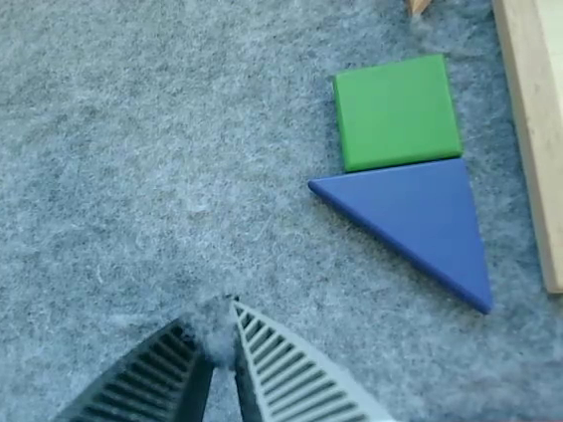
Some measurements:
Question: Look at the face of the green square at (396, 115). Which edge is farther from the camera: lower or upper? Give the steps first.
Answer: Normal (right, down, forward): [-0.18, -0.25, -0.95]
Result: Upper

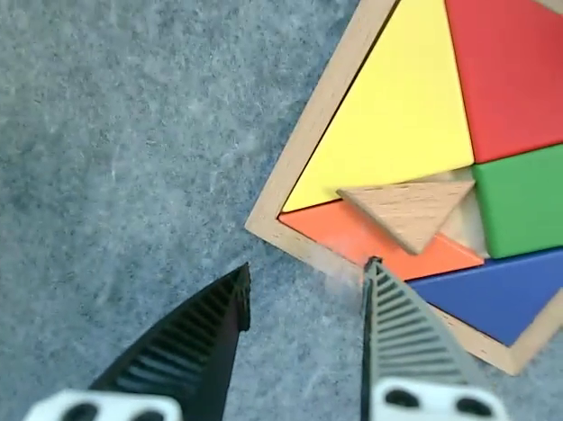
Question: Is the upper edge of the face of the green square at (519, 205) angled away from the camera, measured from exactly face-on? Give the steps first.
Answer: Normal (right, down, forward): [-0.16, 0.26, -0.95]
Result: No

